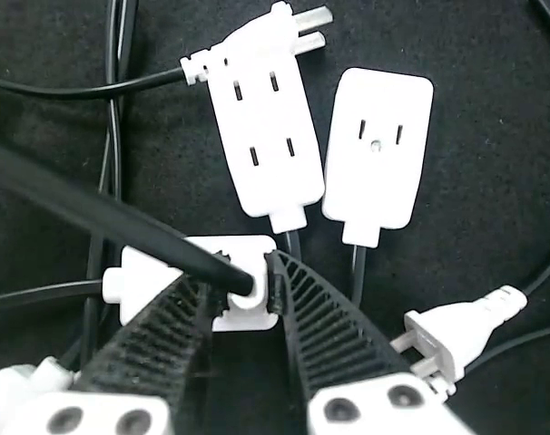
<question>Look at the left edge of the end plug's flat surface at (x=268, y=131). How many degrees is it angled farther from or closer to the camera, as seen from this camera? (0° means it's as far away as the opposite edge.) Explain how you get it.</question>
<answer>Normal (right, down, forward): [-0.03, 0.00, -1.00]
Result: 3 degrees farther</answer>
